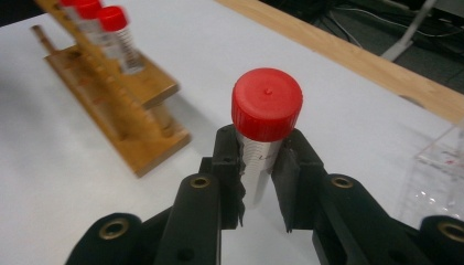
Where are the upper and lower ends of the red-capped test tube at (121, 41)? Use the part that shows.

(108, 6) and (134, 73)

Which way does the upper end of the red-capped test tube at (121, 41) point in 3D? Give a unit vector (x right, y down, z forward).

[0.02, -0.59, -0.81]

